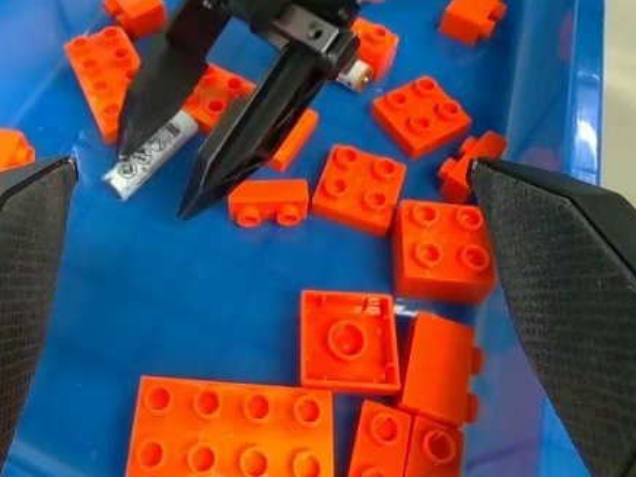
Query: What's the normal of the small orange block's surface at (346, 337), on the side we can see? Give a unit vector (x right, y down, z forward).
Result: (0.08, -0.46, -0.88)
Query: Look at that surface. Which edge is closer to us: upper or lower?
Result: Lower.
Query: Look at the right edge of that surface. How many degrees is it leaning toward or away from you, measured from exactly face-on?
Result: Away by 8°.
